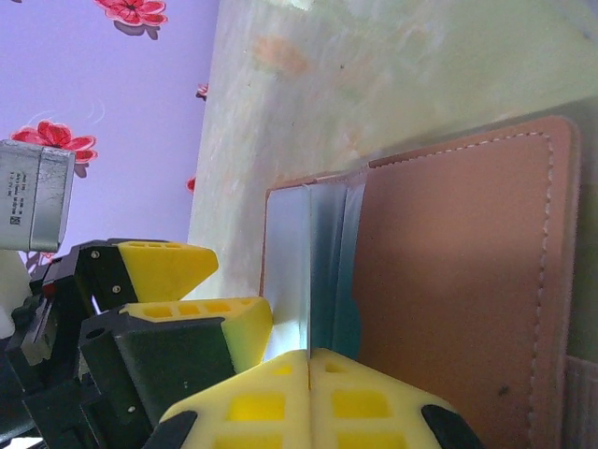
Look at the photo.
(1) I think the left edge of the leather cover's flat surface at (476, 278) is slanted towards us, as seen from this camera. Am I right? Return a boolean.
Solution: False
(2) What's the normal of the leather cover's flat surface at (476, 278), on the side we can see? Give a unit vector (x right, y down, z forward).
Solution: (-0.91, -0.11, -0.39)
